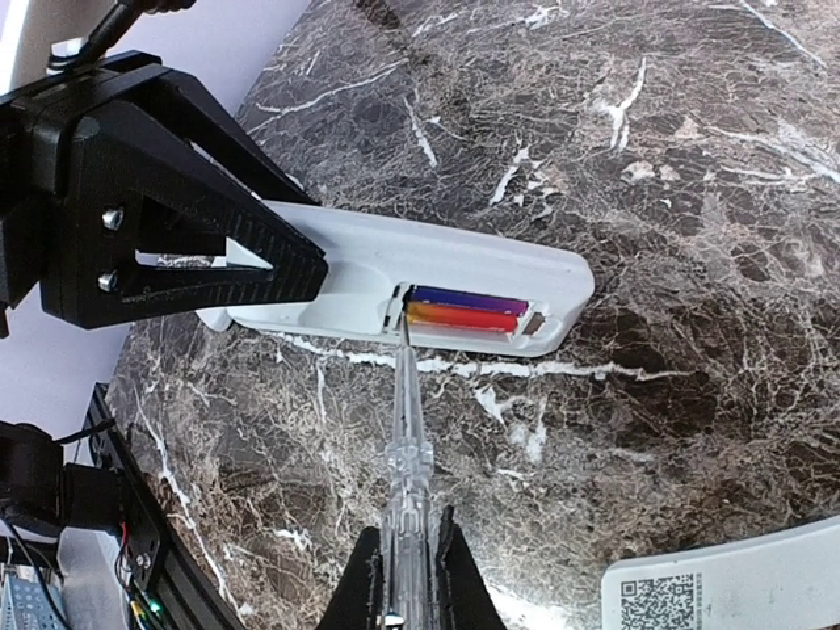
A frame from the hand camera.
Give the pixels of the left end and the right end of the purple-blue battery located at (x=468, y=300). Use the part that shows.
(x=409, y=292) and (x=528, y=308)
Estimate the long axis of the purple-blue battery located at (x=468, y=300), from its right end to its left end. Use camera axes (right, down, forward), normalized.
(-0.97, -0.12, -0.22)
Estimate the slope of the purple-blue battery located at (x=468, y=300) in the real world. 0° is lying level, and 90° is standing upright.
47 degrees
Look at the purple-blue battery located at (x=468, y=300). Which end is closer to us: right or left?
left
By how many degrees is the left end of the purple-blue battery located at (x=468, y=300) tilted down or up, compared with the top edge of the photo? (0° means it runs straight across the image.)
8 degrees up
